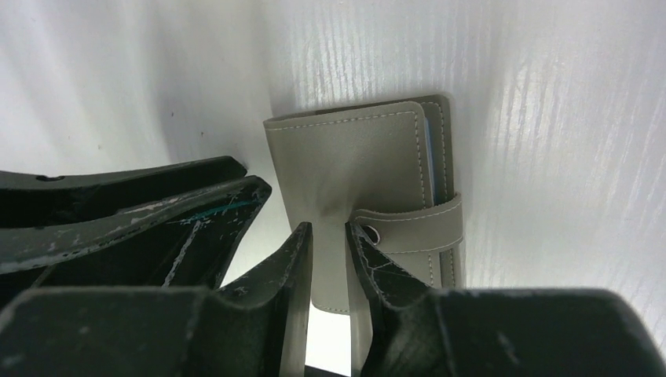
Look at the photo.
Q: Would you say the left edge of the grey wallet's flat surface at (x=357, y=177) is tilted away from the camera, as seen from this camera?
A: yes
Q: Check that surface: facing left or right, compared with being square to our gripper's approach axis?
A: left
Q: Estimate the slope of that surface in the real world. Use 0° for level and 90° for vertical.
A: 2°
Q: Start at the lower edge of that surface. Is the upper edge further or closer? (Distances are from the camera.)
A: closer
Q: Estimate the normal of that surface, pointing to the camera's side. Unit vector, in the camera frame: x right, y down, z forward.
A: [-0.30, 0.39, -0.87]
